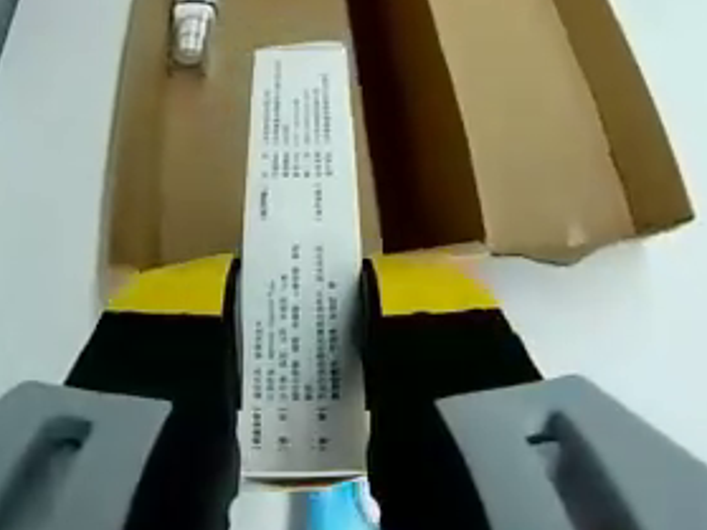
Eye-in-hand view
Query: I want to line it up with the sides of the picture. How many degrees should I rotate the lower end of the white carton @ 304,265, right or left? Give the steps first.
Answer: Ends: lower 303,484; upper 304,42
Result: 0 deg
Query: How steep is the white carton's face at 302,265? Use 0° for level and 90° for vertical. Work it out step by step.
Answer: Normal (right, down, forward): (0.07, -0.27, -0.96)
Up: (0.11, -0.24, -0.96)
Result: 3 deg
